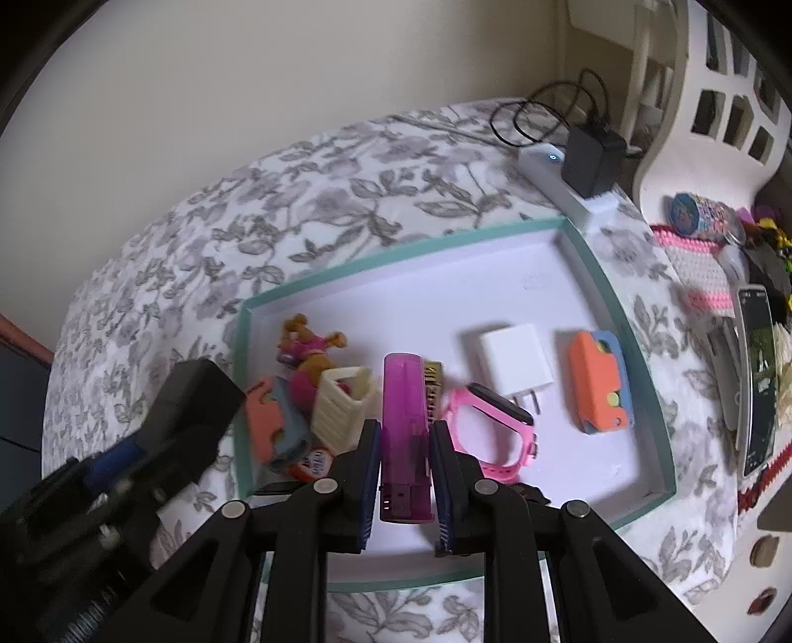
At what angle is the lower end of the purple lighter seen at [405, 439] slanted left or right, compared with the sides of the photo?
Left by 1°.
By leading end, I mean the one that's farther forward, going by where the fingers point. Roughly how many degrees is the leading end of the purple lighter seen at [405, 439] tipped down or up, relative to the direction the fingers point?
Up by 46°.
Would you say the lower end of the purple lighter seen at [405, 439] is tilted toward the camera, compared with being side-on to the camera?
Yes.
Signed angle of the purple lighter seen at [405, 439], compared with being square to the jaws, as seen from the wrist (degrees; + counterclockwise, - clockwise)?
-1
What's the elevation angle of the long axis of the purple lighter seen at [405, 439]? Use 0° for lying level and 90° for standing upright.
7°.
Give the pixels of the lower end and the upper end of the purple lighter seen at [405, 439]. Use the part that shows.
[404, 524] and [406, 353]
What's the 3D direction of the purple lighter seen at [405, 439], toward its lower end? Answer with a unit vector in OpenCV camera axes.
[-0.03, 0.83, -0.56]
